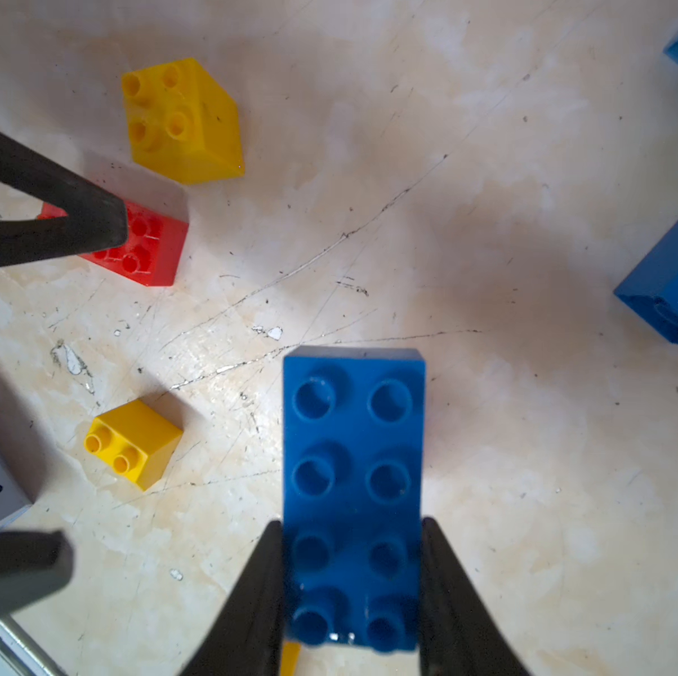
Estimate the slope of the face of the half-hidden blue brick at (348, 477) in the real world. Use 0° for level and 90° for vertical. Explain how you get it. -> Normal (right, down, forward): [-0.09, 0.05, -0.99]
Up: [-0.16, 0.12, -0.98]
Result: 6°
